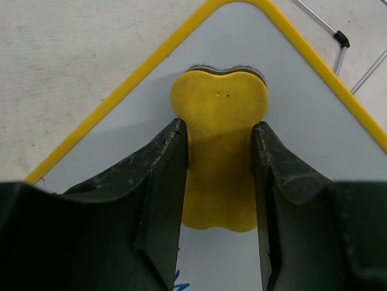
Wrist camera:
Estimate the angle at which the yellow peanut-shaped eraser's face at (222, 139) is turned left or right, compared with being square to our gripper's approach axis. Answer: 0 deg
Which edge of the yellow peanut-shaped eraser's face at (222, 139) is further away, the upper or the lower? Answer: lower
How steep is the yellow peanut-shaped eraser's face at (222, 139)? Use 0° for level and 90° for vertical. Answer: 44 deg
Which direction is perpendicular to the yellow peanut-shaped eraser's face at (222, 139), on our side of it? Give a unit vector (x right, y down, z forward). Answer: (-0.13, 0.33, -0.94)
